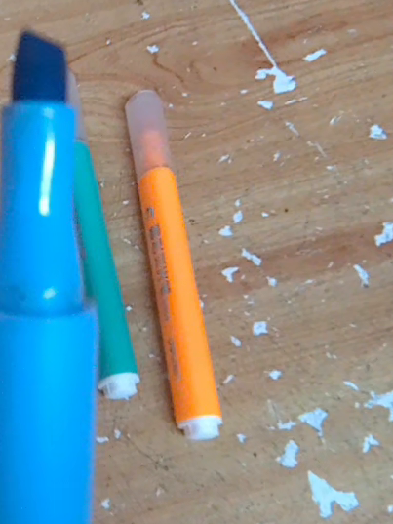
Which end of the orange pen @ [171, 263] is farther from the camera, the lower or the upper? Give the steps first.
Ends: lower [203, 440]; upper [139, 91]
Axis, upper to lower (right, down, forward): x=0.19, y=0.91, z=-0.37
Result: Upper
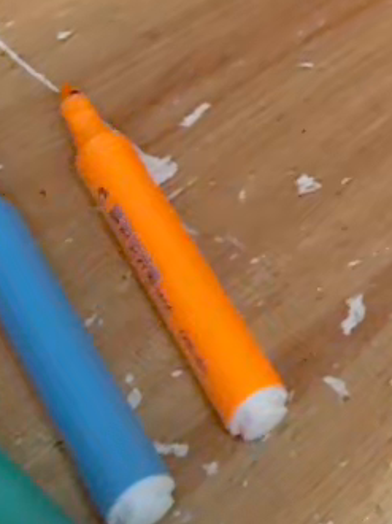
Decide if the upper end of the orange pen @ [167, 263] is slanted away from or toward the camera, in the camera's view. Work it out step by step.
Ends: upper [63, 89]; lower [269, 433]
Axis, lower to upper (right, down, forward): x=-0.46, y=-0.73, z=0.50
Result: Away
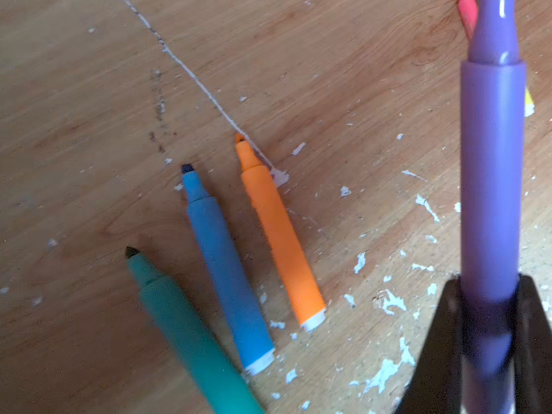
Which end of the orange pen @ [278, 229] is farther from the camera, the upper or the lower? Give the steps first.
Ends: lower [318, 326]; upper [239, 134]
Axis, upper to lower (right, down, forward): x=0.40, y=0.89, z=-0.24
Result: Upper
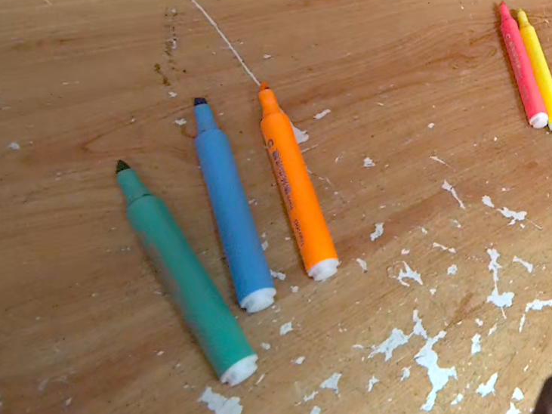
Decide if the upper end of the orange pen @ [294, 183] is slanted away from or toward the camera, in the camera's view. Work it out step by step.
Ends: upper [262, 84]; lower [326, 279]
Axis, lower to upper (right, down, forward): x=-0.28, y=-0.86, z=0.42
Result: Away
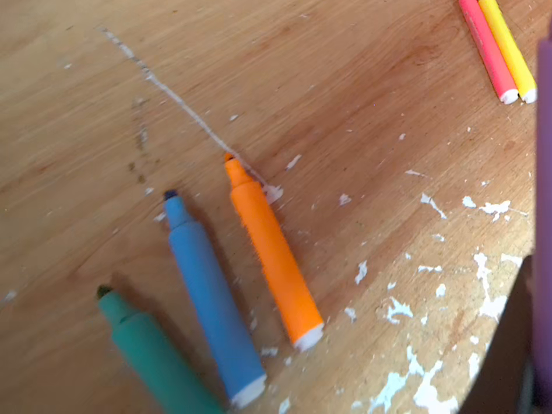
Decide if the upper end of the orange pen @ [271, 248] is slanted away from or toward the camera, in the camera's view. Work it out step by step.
Ends: upper [229, 153]; lower [314, 344]
Axis, lower to upper (right, down, forward): x=-0.42, y=-0.84, z=0.36
Result: Away
